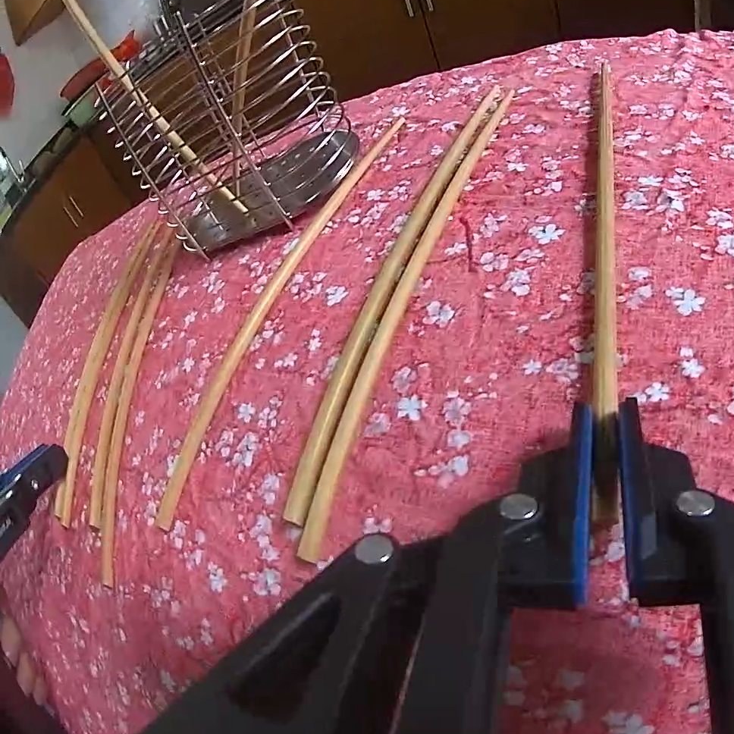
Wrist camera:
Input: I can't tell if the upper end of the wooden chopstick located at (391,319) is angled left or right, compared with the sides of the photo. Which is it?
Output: right
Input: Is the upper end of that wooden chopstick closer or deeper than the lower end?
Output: deeper
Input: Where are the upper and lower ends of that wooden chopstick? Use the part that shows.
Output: (512,90) and (307,561)
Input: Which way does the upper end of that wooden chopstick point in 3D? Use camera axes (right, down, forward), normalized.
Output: x=0.37, y=-0.85, z=0.36
